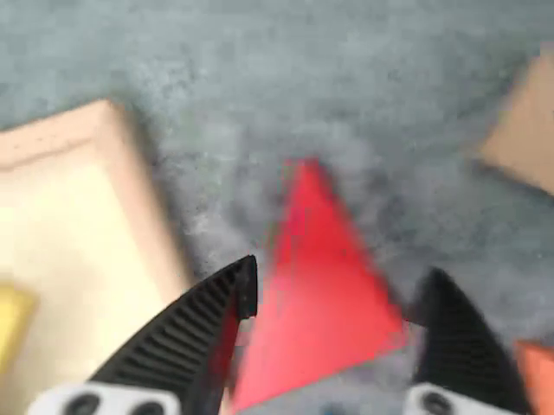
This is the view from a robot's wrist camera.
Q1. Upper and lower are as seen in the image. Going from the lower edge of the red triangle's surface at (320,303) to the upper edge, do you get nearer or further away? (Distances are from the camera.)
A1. nearer

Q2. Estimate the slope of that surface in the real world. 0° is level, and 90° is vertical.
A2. 2 deg

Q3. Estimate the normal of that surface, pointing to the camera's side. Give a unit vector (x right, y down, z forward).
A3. (-0.16, 0.19, -0.97)

